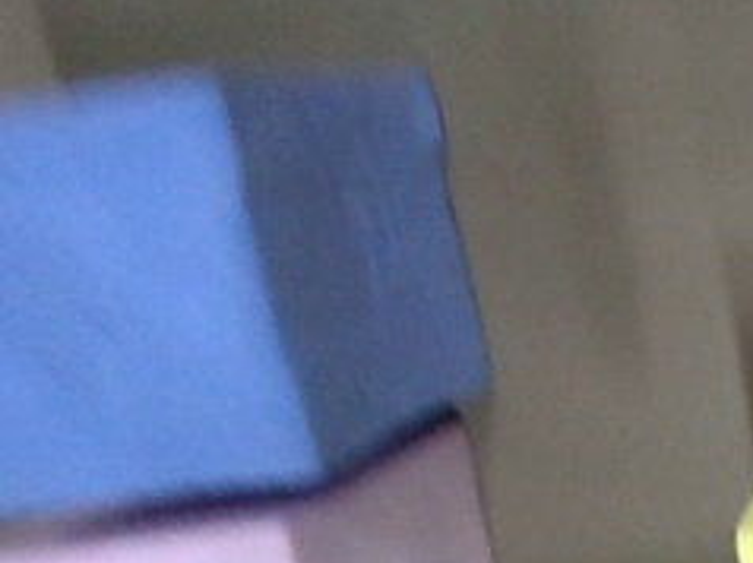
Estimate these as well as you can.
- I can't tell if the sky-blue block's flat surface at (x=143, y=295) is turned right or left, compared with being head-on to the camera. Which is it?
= Left
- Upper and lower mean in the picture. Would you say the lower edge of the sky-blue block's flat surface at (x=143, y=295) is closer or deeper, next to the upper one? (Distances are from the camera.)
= Deeper
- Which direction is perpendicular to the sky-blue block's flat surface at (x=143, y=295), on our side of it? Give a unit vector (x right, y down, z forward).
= x=-0.46, y=0.17, z=-0.87
